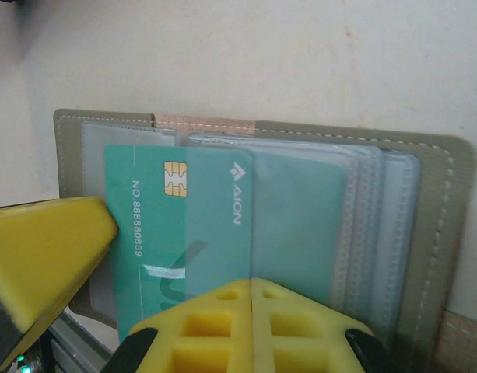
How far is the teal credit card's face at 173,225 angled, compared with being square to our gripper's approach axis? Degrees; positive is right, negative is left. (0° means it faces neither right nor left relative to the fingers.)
-24
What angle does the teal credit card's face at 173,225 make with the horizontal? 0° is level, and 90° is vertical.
16°.
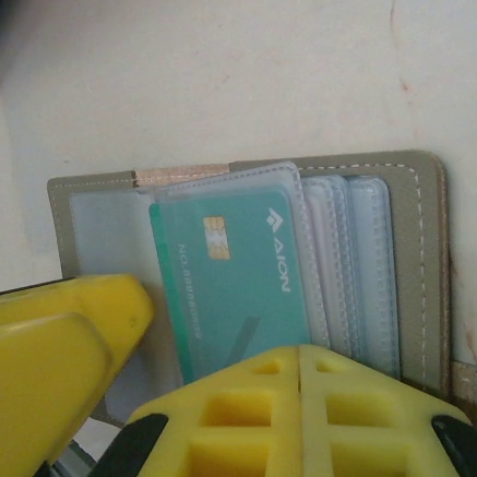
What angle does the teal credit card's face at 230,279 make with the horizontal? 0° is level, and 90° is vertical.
2°.
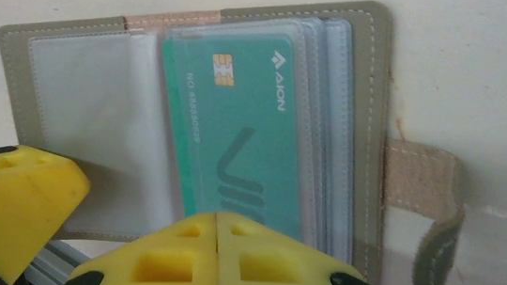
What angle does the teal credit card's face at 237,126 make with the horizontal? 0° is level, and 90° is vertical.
7°.
